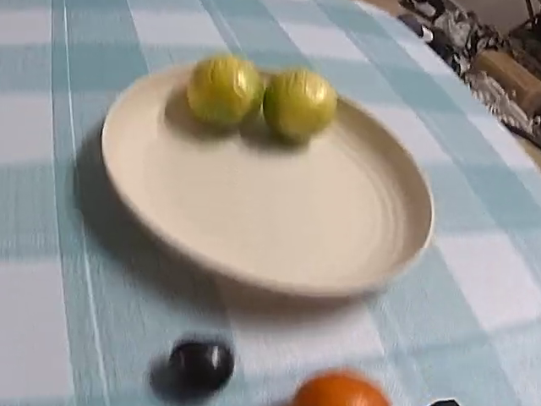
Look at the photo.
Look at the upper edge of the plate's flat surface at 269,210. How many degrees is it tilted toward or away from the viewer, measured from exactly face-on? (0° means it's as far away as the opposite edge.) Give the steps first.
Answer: Normal (right, down, forward): x=0.28, y=-0.70, z=-0.66
Result: 46° away from the viewer
